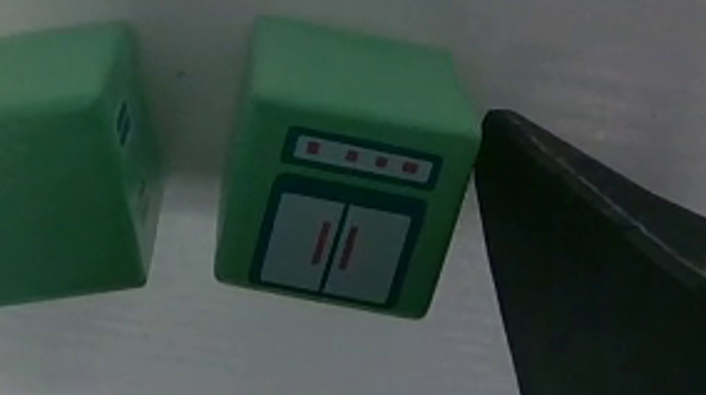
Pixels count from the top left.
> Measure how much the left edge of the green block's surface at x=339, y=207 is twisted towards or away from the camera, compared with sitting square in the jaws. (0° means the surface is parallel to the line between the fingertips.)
1 degree away
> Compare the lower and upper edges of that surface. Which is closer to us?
upper
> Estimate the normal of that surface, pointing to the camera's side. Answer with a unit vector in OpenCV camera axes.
x=0.08, y=0.50, z=-0.86
